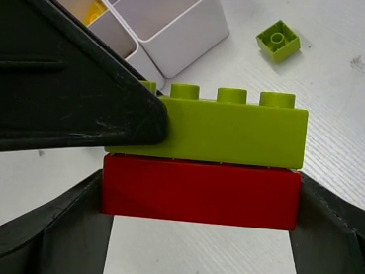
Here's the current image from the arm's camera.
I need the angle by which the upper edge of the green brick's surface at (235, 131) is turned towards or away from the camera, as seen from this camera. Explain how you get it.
Normal (right, down, forward): x=-0.05, y=0.10, z=-0.99
Result: 5° towards the camera
